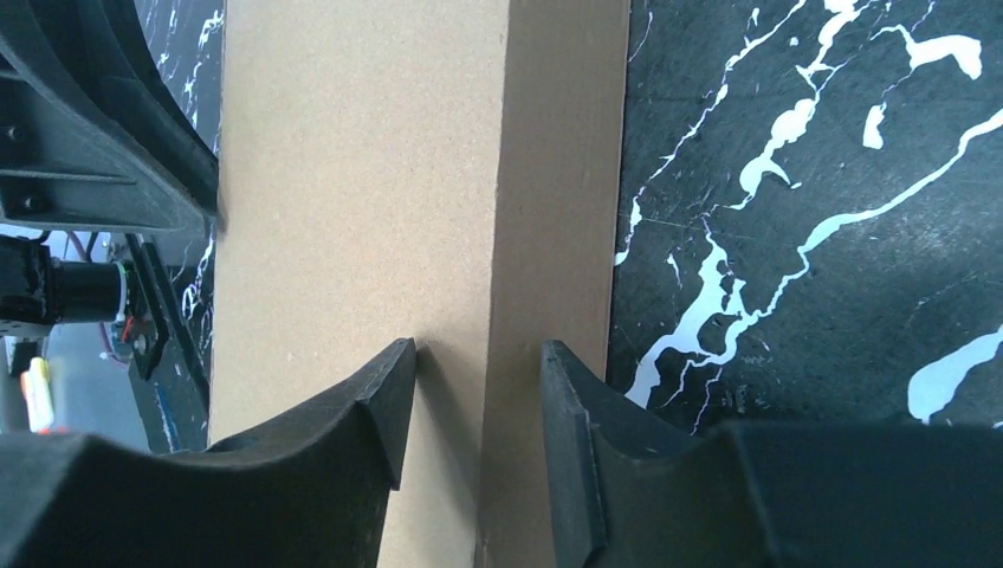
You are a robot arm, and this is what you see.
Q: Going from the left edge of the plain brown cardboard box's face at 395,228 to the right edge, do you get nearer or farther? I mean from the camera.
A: nearer
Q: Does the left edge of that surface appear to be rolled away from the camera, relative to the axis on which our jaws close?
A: yes
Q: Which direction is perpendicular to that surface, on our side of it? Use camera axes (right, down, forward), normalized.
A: (-0.63, -0.04, -0.78)
